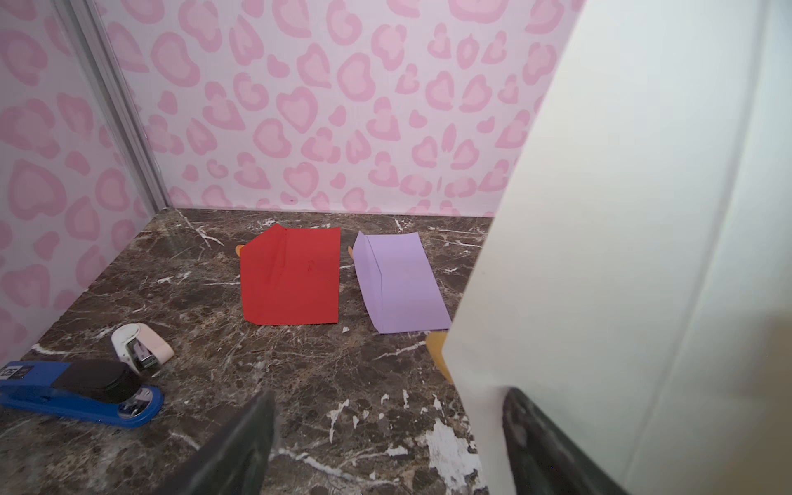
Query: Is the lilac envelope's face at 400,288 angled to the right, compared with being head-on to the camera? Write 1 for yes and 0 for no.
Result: 1
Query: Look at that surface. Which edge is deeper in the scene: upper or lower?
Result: Upper
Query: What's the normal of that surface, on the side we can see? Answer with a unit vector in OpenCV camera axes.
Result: x=0.12, y=-0.77, z=-0.62
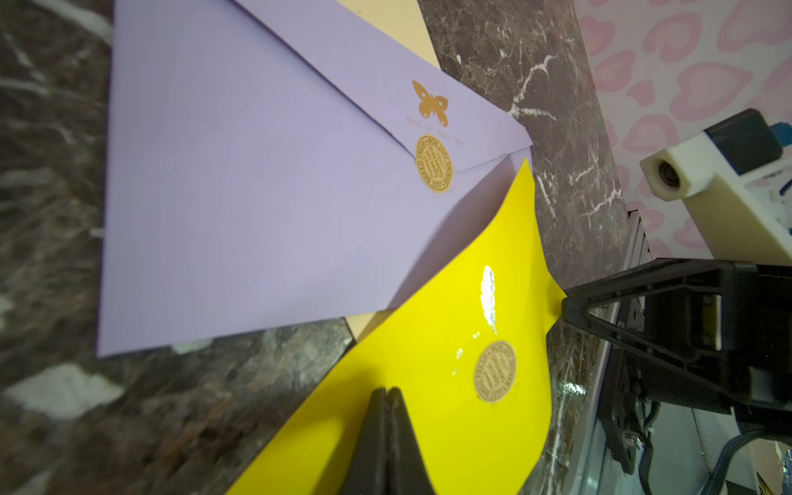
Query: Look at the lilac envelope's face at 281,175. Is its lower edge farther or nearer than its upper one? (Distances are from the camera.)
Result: Nearer
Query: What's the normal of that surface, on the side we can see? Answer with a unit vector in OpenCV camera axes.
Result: x=0.63, y=-0.12, z=-0.77
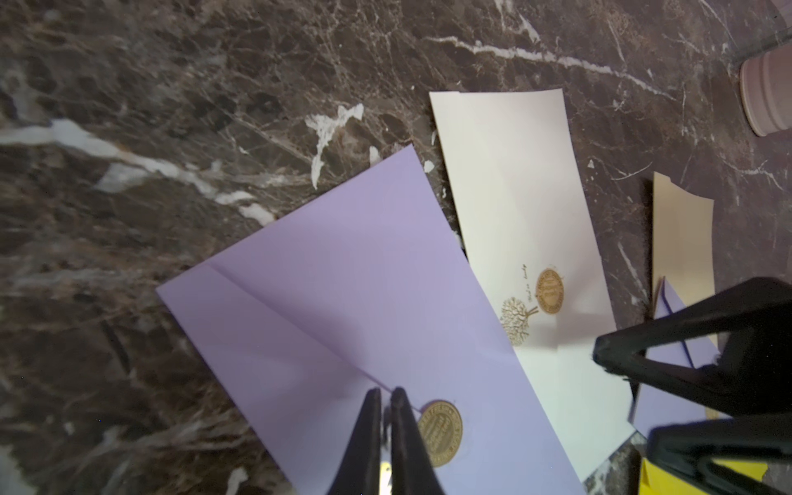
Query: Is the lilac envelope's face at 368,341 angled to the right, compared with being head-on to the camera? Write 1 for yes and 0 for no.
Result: 1
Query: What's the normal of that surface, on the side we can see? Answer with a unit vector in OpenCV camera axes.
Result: x=0.43, y=-0.08, z=-0.90
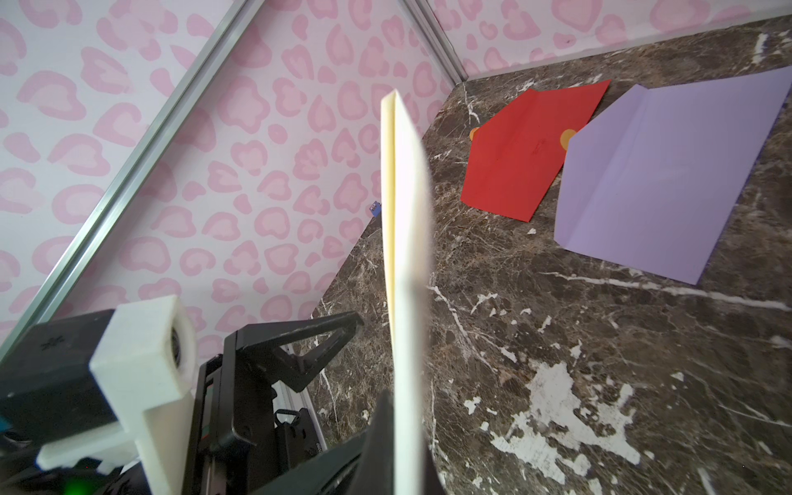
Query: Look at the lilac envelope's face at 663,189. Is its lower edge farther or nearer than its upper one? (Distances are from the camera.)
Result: Nearer
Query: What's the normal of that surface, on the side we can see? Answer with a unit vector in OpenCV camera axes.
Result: x=-0.65, y=-0.46, z=-0.61
